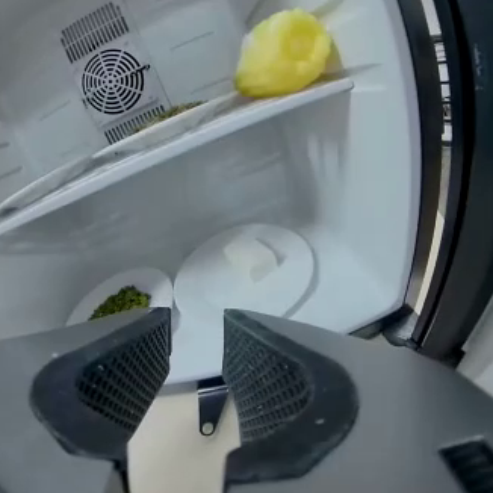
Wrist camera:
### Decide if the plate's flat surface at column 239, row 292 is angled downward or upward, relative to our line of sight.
Upward

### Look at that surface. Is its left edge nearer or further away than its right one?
Further away

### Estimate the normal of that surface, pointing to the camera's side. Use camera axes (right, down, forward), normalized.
(-0.28, -0.69, -0.66)

